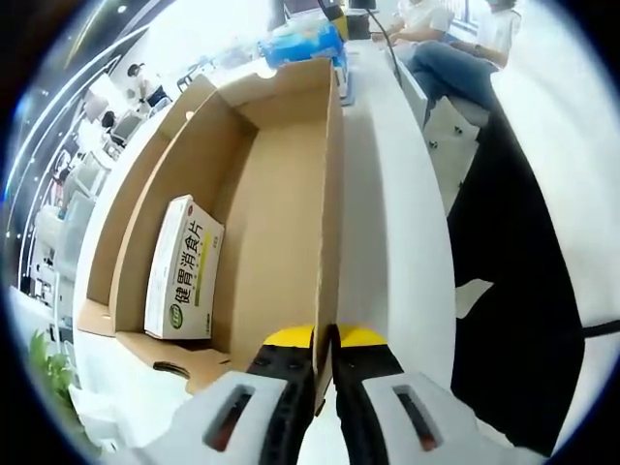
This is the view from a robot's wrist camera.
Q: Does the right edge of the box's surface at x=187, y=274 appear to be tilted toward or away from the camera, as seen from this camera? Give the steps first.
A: Normal (right, down, forward): x=0.98, y=-0.05, z=-0.21
Result: away
